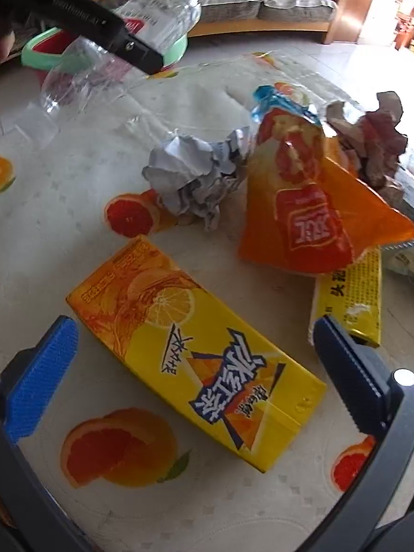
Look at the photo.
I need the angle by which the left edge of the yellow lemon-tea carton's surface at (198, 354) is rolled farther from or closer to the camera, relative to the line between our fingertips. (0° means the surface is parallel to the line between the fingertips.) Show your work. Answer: Normal (right, down, forward): [0.12, -0.39, -0.91]
Line between the fingertips: [1.00, 0.00, 0.04]
Result: 5° closer.
